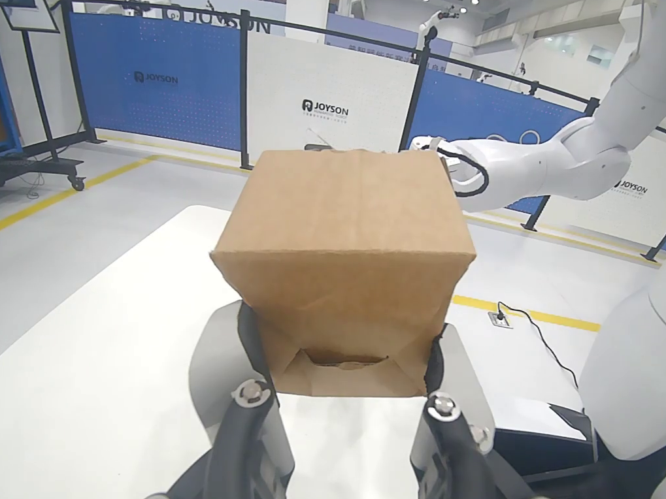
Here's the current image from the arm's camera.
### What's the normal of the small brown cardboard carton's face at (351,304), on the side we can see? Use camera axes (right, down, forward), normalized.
(-0.09, 0.61, -0.79)

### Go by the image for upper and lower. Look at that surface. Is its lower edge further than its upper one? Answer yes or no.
Yes.

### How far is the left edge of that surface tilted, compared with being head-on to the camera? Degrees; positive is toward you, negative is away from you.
-4

